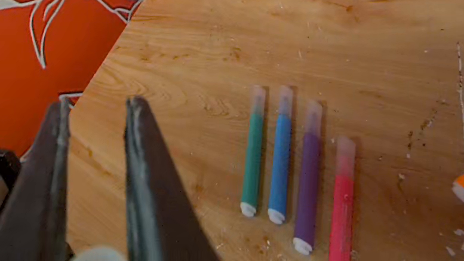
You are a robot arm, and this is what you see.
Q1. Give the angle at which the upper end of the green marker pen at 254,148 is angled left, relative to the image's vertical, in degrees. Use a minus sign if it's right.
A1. -5

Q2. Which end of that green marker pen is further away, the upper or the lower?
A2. The upper end.

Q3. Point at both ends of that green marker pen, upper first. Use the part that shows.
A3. 260,86 and 249,217

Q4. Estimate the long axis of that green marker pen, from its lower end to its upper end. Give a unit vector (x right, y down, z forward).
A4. x=0.19, y=-0.84, z=0.51

